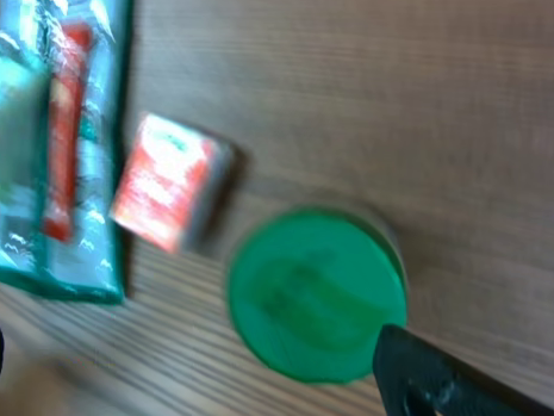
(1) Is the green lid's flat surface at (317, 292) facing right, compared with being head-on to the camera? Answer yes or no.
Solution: No
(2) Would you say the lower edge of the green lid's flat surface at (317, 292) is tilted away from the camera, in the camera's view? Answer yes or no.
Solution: Yes
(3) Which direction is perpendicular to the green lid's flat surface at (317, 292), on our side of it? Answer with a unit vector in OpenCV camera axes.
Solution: x=-0.23, y=0.08, z=-0.97
